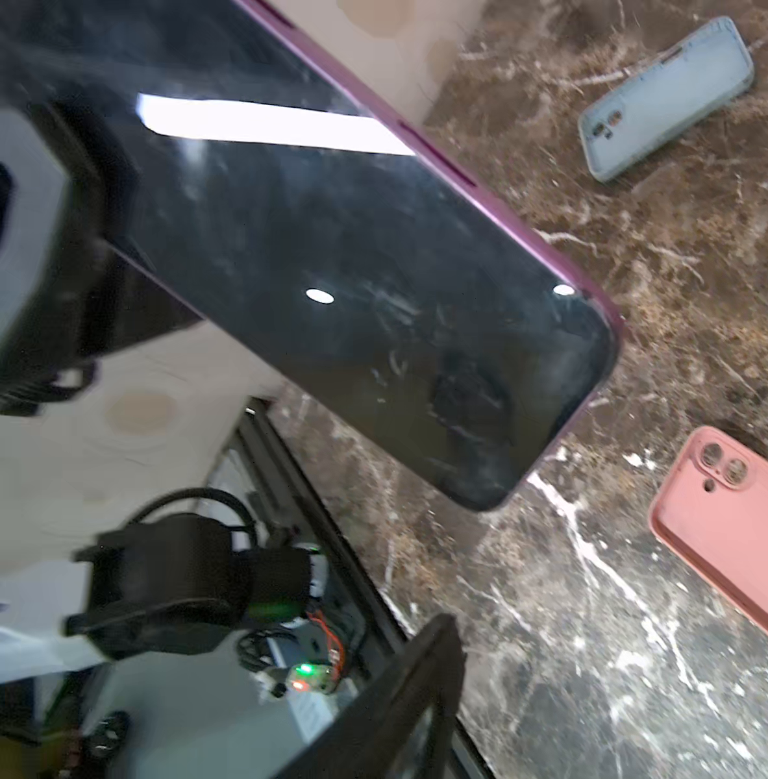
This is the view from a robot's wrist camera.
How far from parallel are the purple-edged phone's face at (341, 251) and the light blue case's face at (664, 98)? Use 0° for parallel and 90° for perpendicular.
41°
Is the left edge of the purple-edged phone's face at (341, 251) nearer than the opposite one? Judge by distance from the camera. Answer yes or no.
no
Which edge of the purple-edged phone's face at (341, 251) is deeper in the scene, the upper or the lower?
the lower edge
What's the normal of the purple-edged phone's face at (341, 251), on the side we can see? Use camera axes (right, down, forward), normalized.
(-0.59, 0.39, -0.70)
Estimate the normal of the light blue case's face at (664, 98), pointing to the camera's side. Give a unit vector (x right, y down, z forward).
(-0.81, -0.26, -0.52)
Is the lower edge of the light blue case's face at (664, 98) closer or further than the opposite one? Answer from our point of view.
closer
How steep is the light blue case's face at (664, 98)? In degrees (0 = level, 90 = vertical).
1°
